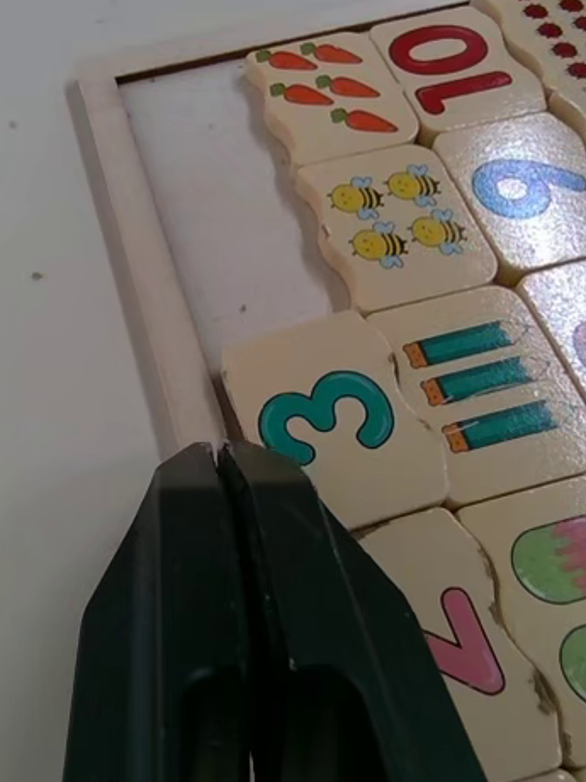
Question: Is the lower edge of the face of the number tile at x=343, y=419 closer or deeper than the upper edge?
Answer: closer

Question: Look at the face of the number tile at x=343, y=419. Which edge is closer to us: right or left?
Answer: left

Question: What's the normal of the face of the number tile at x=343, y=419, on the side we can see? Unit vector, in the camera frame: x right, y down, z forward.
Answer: [0.13, -0.45, -0.88]

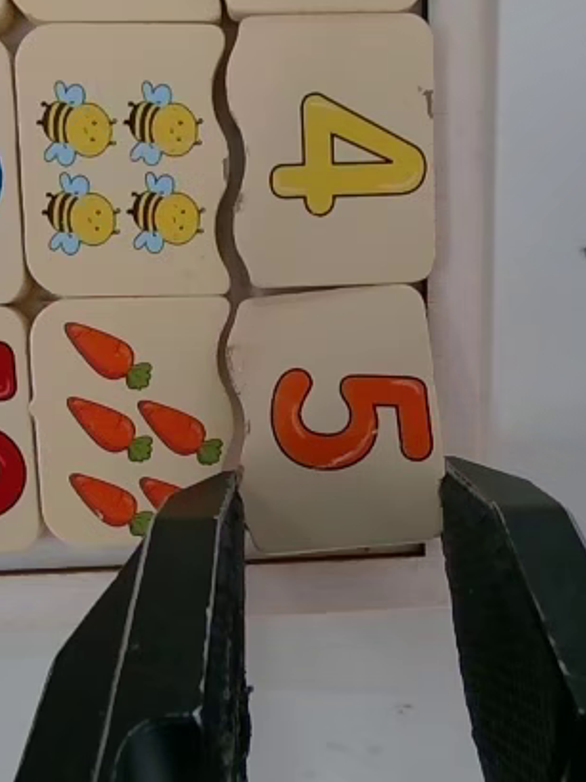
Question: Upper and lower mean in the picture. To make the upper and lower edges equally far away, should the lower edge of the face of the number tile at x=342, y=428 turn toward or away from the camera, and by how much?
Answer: turn it away from the camera by 7°

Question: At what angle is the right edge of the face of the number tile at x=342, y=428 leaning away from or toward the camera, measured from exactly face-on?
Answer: 0°

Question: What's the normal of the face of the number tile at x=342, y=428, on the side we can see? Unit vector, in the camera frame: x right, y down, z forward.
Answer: [-0.07, -0.17, -0.98]

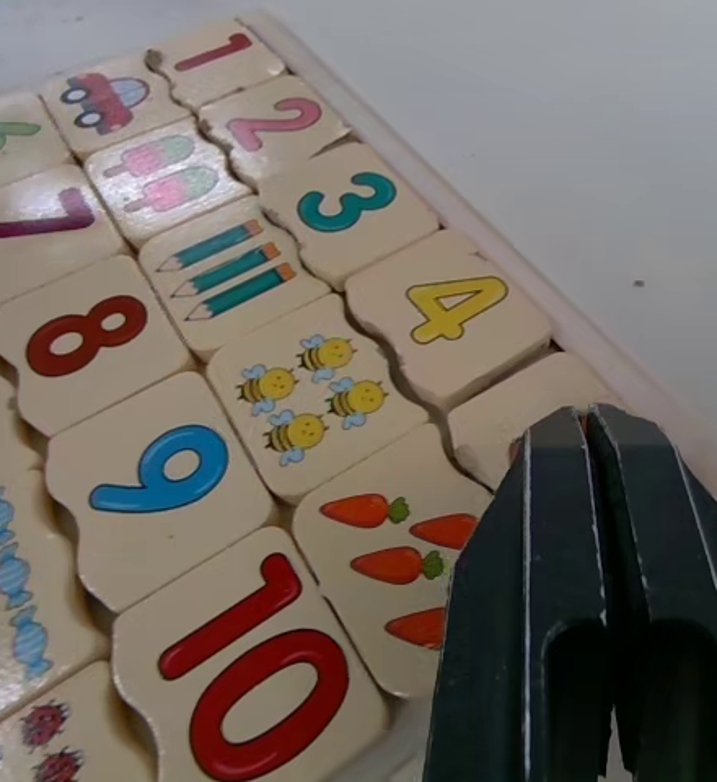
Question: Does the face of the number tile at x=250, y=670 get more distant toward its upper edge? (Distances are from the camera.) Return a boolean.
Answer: true

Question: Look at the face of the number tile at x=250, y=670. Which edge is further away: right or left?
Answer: left

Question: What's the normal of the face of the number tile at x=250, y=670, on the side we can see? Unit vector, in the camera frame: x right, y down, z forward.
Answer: [-0.21, -0.54, -0.82]

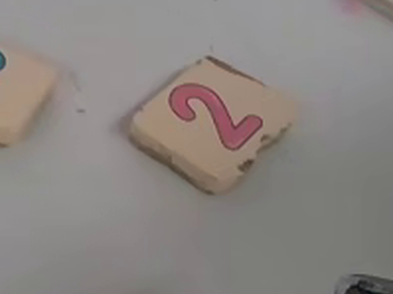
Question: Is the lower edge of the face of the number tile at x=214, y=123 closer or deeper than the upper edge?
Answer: closer

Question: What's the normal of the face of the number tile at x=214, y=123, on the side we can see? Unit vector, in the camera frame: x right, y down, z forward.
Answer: [0.27, -0.67, -0.69]

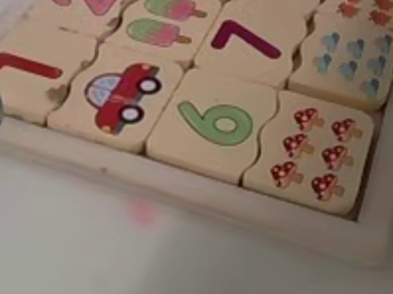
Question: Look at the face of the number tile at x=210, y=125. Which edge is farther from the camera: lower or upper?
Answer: upper

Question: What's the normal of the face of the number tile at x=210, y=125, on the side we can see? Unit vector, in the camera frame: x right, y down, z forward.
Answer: [0.06, -0.67, -0.74]

